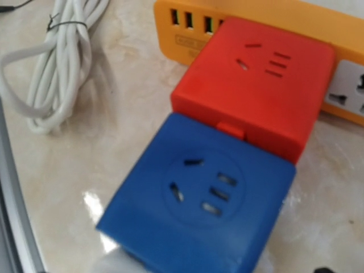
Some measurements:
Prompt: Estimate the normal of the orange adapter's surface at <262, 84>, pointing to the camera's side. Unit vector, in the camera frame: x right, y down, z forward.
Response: x=-0.09, y=-0.53, z=-0.84

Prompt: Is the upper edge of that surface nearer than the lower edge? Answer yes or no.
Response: no

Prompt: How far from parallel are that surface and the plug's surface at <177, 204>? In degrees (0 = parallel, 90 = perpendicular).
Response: 2 deg

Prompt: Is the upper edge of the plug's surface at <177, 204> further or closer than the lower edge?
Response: further

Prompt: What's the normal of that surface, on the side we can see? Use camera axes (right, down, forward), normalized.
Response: x=-0.09, y=-0.50, z=-0.86

